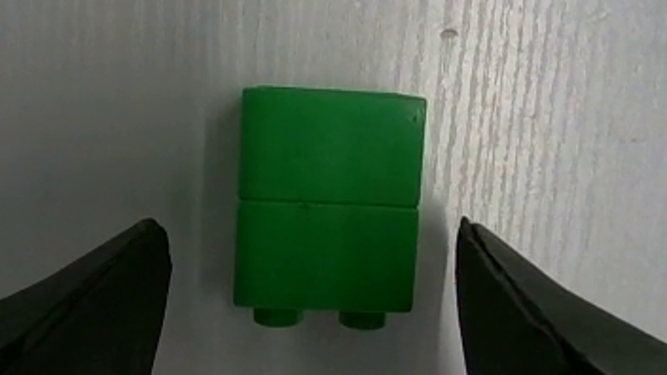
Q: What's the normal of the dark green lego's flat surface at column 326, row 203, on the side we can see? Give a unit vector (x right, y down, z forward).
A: x=0.05, y=0.13, z=-0.99
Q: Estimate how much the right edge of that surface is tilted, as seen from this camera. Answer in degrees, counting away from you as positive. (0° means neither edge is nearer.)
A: 3
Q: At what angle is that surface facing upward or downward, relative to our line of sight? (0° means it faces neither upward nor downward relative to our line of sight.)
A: 9° down.
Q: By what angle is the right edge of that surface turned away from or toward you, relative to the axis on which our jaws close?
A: 4° away.
